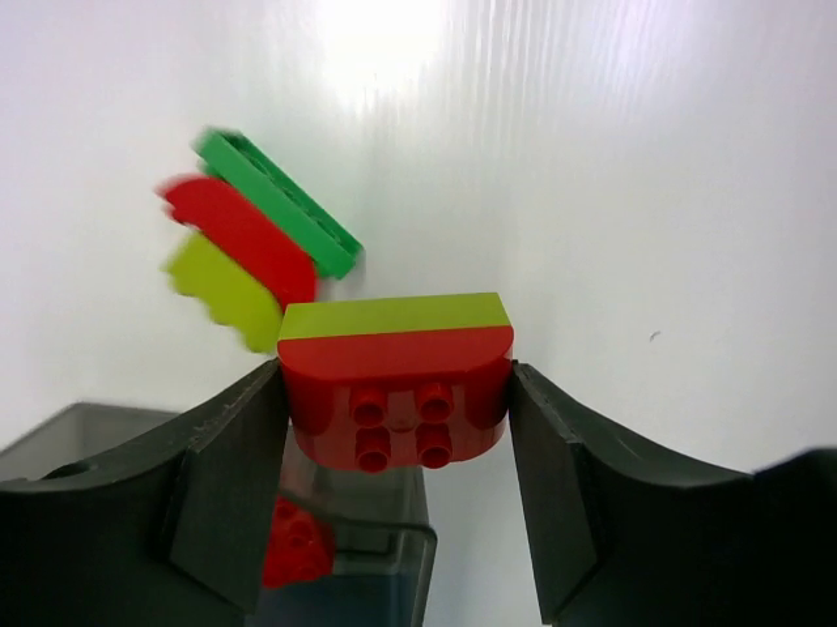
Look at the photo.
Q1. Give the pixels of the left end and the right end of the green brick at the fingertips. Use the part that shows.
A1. column 279, row 322 and column 508, row 308

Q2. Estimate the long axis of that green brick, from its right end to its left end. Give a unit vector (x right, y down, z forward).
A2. [-1.00, 0.06, -0.04]

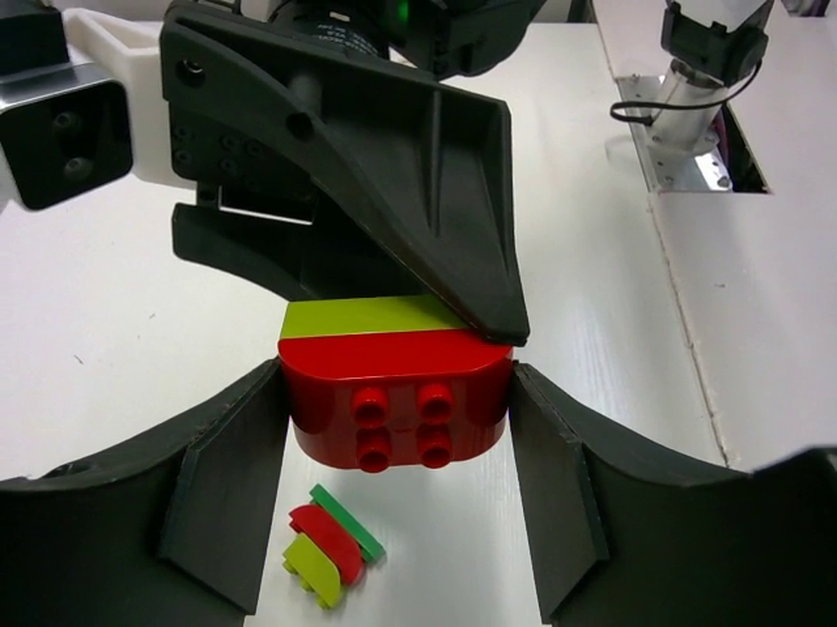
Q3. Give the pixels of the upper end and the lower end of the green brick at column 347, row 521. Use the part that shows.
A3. column 313, row 487 and column 381, row 557

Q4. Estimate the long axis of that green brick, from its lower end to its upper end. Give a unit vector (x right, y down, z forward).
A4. [-0.74, -0.58, 0.35]

